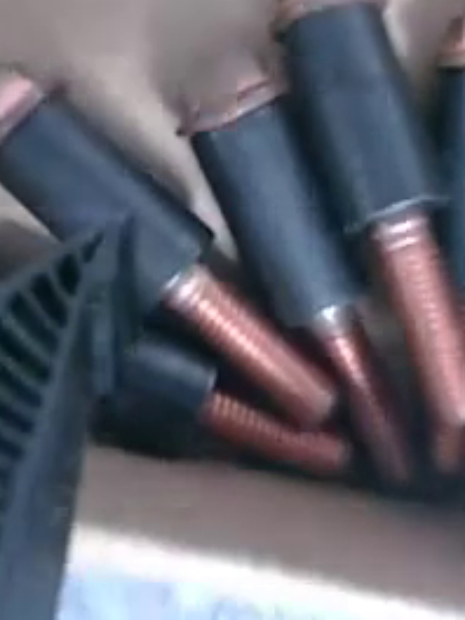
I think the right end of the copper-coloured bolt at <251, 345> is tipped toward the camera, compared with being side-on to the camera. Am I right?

No

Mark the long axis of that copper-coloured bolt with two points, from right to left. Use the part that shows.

<329, 415> and <175, 278>

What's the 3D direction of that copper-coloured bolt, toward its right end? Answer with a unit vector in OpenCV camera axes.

x=0.74, y=0.64, z=0.18

